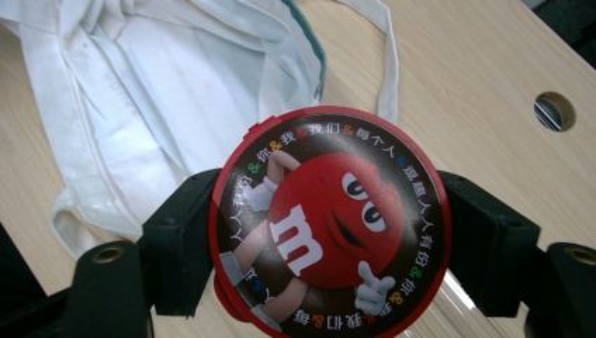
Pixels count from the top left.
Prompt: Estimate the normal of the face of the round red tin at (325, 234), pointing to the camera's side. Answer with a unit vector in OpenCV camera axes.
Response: x=0.00, y=-0.08, z=-1.00

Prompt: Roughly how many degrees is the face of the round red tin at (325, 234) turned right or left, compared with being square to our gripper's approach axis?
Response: 0°.

